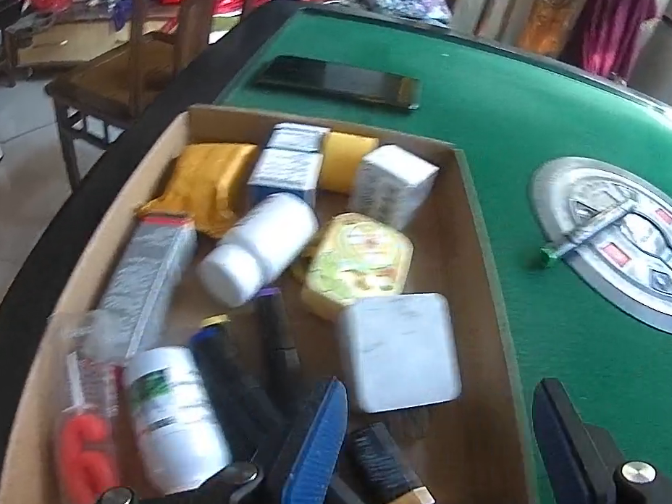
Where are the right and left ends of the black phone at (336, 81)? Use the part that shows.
(419, 97) and (253, 69)
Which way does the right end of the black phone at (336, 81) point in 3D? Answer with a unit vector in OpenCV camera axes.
x=0.98, y=0.18, z=-0.03
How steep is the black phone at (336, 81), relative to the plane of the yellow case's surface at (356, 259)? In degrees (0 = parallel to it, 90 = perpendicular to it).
11°
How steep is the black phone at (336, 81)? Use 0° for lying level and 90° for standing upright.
1°
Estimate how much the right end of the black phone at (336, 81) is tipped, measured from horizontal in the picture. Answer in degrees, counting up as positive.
-10
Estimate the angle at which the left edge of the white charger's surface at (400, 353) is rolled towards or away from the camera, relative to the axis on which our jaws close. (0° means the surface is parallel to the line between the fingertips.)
Towards by 24°
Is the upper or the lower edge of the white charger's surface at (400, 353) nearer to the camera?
Lower
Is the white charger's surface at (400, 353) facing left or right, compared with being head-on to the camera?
Right
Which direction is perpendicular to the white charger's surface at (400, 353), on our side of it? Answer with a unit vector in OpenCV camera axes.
x=0.21, y=-0.35, z=-0.91
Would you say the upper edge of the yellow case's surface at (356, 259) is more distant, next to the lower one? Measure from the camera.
Yep
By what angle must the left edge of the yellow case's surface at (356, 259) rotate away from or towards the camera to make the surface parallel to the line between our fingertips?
Turn it away from the camera by 26°
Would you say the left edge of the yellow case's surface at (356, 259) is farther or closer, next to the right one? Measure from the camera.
Closer
